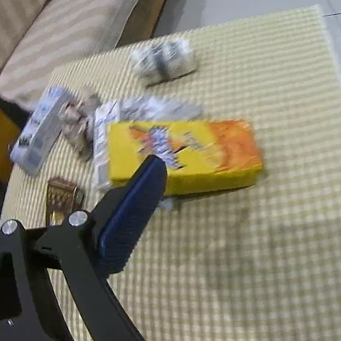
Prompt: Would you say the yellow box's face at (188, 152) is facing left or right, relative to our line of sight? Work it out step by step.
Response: Normal (right, down, forward): (0.09, -0.46, -0.88)
Result: right

